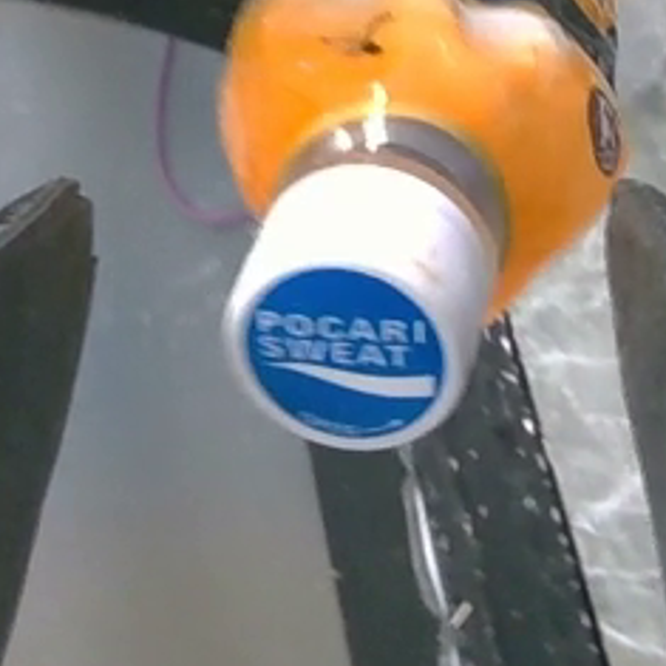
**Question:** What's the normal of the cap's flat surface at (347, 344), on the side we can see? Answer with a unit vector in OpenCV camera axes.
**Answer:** [-0.19, 0.60, -0.78]

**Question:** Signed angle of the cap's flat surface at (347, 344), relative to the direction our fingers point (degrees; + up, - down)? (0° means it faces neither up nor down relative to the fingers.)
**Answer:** 27

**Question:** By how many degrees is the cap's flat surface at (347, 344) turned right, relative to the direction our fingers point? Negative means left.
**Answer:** -9

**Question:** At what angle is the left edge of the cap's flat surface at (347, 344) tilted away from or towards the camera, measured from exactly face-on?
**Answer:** 13 degrees away

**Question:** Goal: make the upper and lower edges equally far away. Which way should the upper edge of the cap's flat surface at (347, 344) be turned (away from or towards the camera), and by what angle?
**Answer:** turn it 38 degrees away from the camera

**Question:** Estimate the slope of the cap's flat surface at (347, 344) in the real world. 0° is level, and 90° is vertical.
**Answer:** 50 degrees

